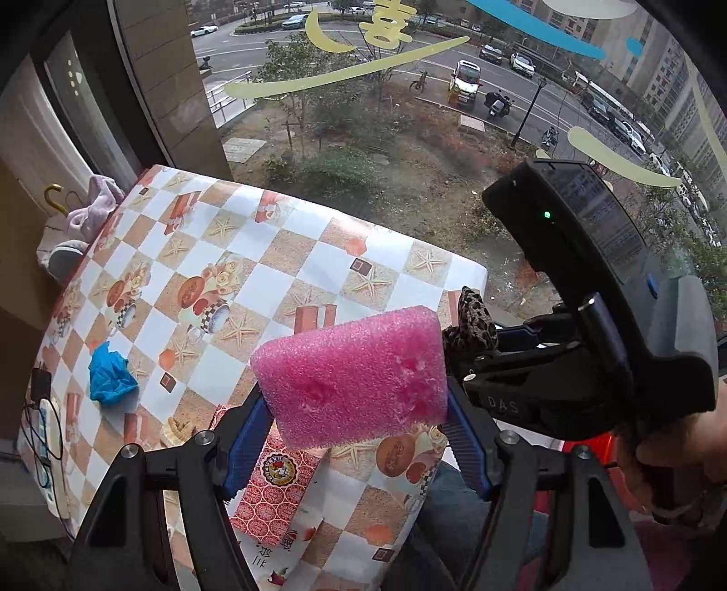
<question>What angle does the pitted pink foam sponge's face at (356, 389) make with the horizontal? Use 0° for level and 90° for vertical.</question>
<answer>31°</answer>
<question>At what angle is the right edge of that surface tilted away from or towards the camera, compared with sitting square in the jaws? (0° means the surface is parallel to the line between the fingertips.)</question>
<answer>Towards the camera by 1°</answer>
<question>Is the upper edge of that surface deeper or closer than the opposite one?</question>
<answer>Closer</answer>
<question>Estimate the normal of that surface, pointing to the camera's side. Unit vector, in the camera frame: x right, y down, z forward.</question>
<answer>x=0.02, y=0.09, z=-1.00</answer>
